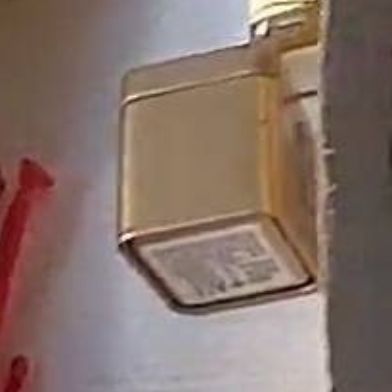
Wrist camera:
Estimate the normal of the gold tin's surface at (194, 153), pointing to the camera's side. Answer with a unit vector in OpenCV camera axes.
[-0.32, -0.42, -0.85]
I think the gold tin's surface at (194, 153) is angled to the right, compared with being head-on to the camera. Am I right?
No.
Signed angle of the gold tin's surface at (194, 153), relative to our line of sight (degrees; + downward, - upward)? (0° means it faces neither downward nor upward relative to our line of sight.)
-28
